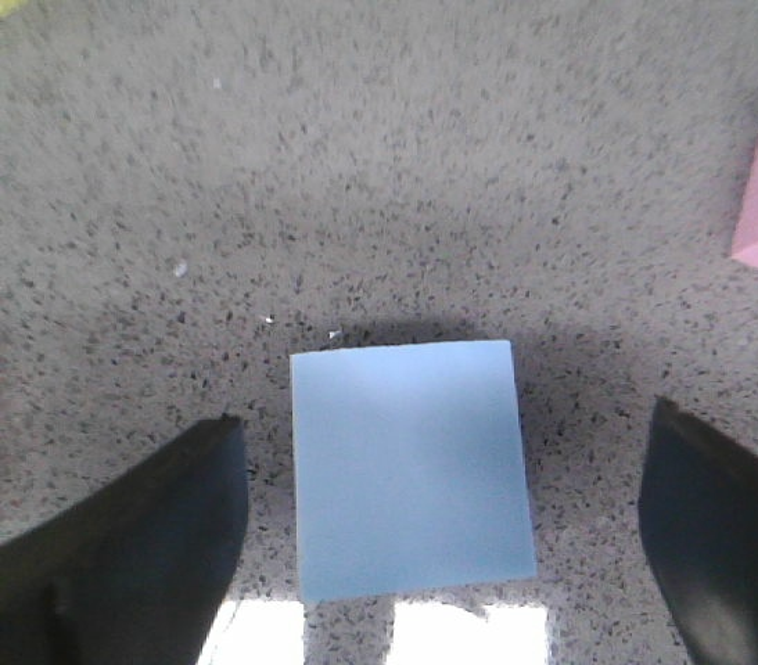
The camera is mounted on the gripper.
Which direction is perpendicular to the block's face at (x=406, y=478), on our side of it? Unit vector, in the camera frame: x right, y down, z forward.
[0.03, -0.20, -0.98]
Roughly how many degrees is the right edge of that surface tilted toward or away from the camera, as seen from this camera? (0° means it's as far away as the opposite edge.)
4° away from the camera
